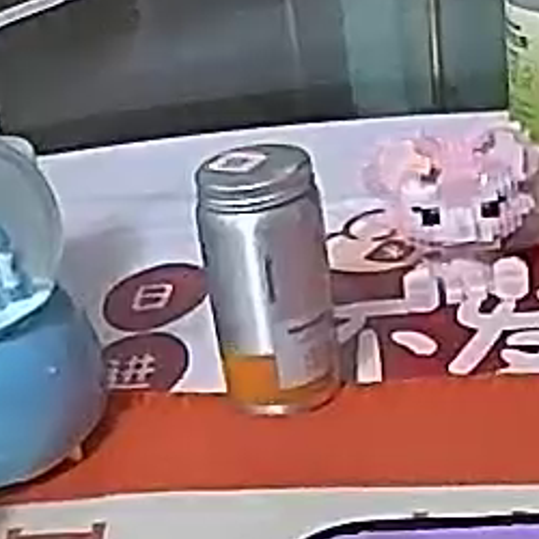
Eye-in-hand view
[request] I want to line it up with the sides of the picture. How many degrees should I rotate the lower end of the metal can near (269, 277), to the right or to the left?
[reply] Turn it left by 7 degrees
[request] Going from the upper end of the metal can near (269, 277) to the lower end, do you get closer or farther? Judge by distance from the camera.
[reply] Farther
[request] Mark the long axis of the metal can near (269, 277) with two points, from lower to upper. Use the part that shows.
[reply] (286, 413) and (253, 142)
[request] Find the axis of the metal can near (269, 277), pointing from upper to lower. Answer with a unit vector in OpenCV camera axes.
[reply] x=0.12, y=0.92, z=0.37
